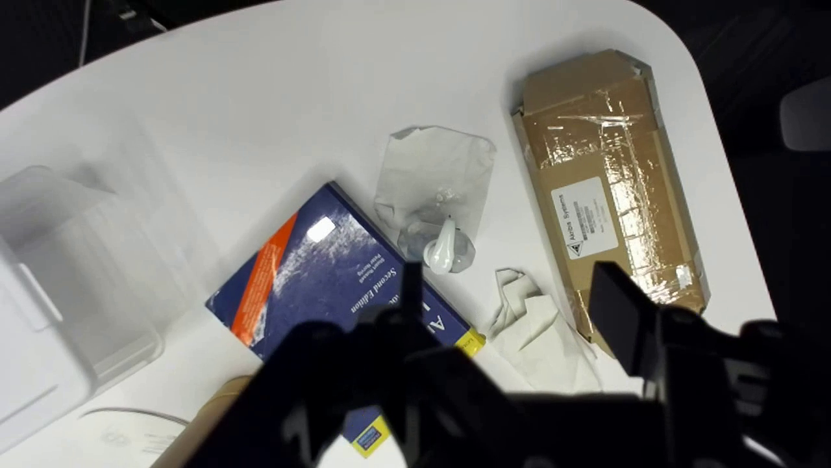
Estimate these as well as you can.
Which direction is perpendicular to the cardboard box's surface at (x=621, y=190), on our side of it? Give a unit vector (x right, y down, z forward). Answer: (-0.11, 0.18, -0.98)
